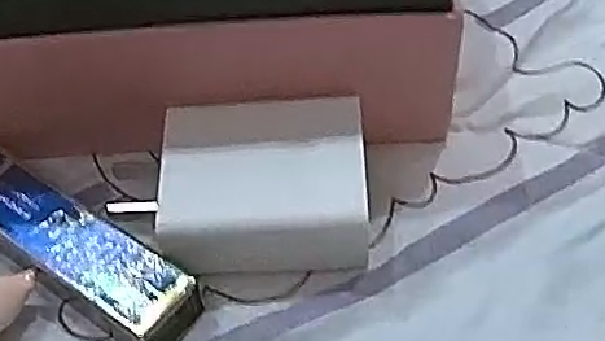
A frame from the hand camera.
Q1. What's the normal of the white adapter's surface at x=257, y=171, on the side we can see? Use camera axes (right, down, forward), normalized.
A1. [-0.07, -0.56, -0.83]

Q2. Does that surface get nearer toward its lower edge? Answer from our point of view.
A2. yes

